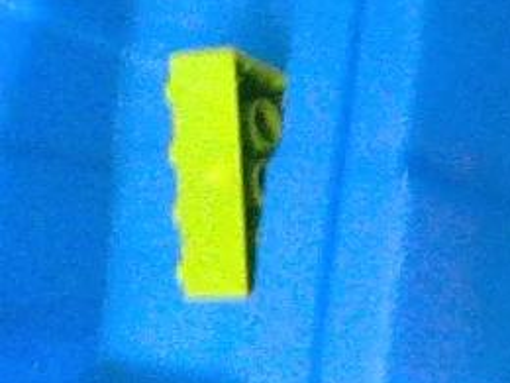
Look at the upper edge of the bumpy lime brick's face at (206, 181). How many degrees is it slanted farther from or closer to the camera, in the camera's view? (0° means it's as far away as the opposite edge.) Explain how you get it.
Normal (right, down, forward): [-0.60, -0.08, -0.80]
Result: 6° farther
